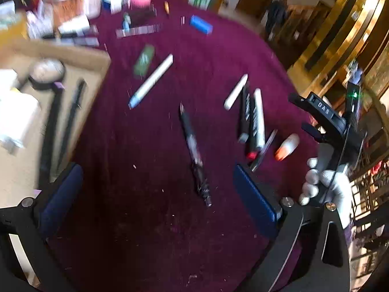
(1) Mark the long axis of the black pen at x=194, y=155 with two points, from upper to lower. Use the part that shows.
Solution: x=180, y=103 and x=207, y=207
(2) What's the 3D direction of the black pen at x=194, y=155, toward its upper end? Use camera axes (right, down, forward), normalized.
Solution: x=-0.25, y=-0.91, z=0.34
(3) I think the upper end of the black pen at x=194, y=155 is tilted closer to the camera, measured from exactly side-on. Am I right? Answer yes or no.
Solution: no
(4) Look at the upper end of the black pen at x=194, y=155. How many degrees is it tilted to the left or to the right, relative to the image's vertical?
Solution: to the left by 15 degrees
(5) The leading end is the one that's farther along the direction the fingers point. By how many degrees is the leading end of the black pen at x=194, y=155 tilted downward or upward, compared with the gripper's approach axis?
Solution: upward by 40 degrees
